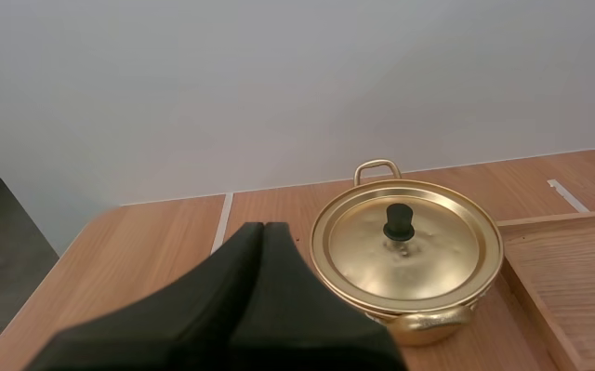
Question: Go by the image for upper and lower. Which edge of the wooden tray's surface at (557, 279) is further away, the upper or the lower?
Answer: Upper.

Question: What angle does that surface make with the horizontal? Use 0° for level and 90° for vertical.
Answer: 0 degrees.

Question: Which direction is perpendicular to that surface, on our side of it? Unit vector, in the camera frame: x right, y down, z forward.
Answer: (-0.15, -0.81, -0.57)

